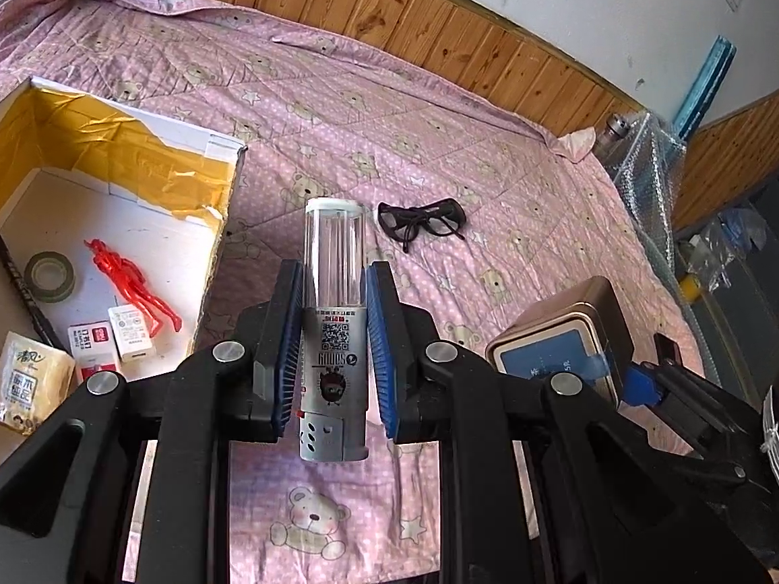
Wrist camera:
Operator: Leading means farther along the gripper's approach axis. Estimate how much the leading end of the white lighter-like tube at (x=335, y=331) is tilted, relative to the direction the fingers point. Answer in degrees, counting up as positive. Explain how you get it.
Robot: Ends: upper (x=335, y=198); lower (x=335, y=461)
Axis, lower to upper (right, down, forward): [-0.04, -0.99, 0.15]
Fingers: [-0.14, -0.54, 0.83]
Result: 48
